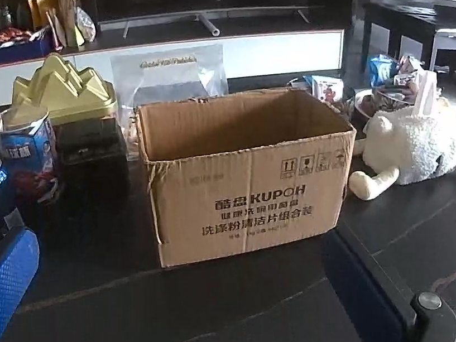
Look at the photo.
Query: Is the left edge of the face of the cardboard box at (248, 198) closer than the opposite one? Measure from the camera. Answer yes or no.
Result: yes
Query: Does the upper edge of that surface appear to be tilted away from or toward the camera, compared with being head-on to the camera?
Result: toward
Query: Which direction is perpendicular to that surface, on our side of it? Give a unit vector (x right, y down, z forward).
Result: (0.27, 0.55, -0.79)
